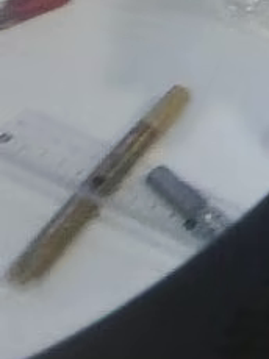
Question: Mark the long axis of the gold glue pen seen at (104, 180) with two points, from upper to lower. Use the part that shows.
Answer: (184, 88) and (14, 283)

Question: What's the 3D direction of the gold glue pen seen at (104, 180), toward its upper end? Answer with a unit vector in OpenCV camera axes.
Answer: x=0.53, y=-0.71, z=0.47

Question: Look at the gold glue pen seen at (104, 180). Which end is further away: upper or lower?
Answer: upper

